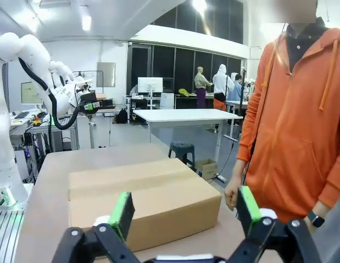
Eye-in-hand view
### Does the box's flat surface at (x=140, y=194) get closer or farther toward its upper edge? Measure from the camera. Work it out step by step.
Normal (right, down, forward): x=-0.01, y=-0.98, z=-0.21
Result: Farther.

